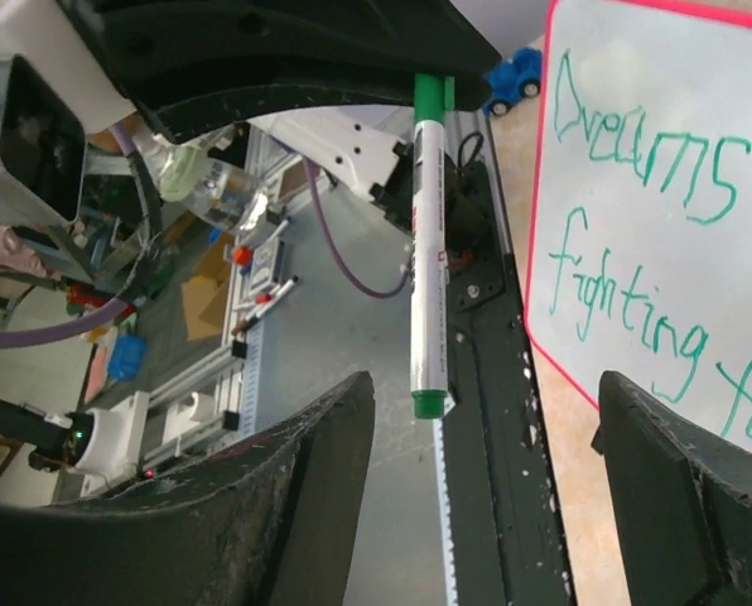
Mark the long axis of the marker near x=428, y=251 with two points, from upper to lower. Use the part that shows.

x=429, y=75 and x=429, y=418

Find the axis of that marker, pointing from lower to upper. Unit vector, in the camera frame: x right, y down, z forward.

[0.03, -0.94, 0.35]

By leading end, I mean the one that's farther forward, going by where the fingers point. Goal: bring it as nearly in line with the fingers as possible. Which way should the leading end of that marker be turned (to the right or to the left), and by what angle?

turn it to the right by 3°

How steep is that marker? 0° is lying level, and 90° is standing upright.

6°

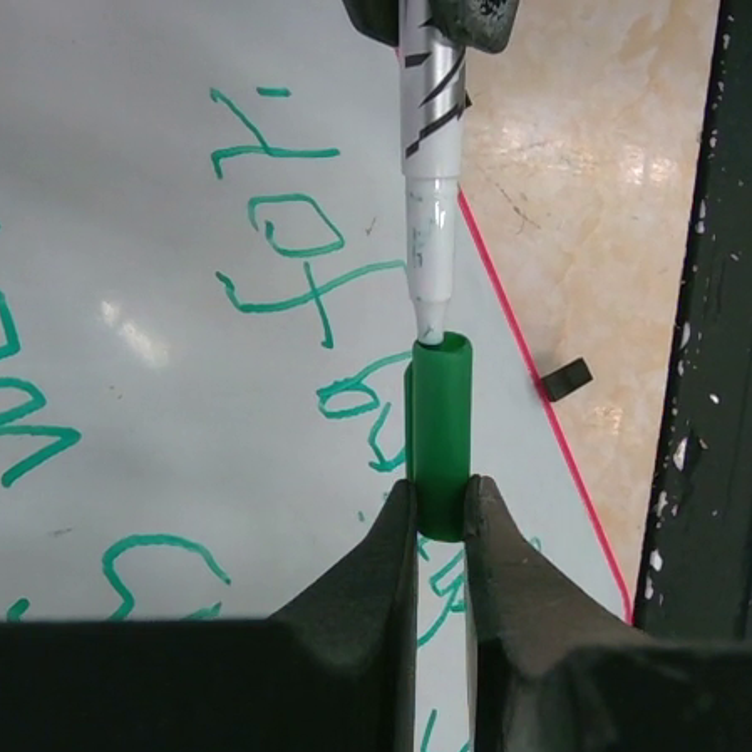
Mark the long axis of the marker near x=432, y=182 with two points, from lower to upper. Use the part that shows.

x=432, y=344 and x=432, y=0

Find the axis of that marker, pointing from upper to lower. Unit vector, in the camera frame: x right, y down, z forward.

[0.04, 0.89, 0.44]

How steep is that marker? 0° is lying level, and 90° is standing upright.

24°

